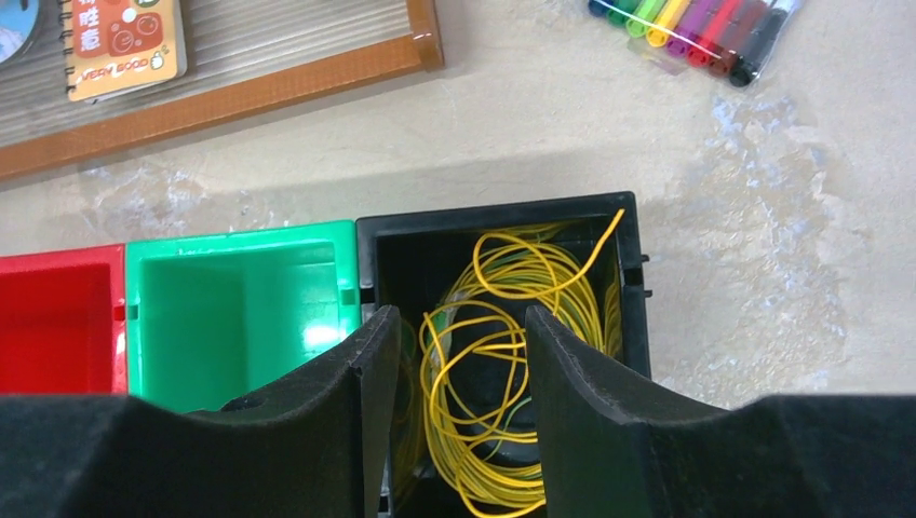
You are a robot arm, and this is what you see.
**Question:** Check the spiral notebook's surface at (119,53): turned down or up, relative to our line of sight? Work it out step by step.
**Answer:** Normal (right, down, forward): x=-0.16, y=-0.10, z=-0.98
Result: Up

